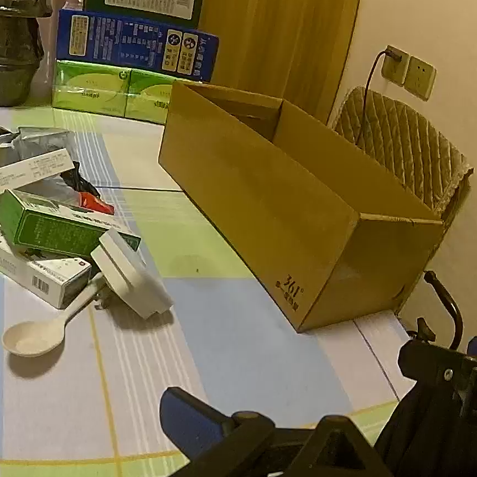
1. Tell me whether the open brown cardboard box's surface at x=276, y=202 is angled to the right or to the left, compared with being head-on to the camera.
left
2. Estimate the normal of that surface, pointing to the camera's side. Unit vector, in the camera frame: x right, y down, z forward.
[-0.78, 0.07, -0.62]
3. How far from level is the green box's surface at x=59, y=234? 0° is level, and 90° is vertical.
78°
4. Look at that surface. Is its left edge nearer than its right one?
yes
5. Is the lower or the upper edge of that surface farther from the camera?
lower
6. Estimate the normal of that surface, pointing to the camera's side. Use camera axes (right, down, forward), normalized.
[0.67, 0.41, -0.62]
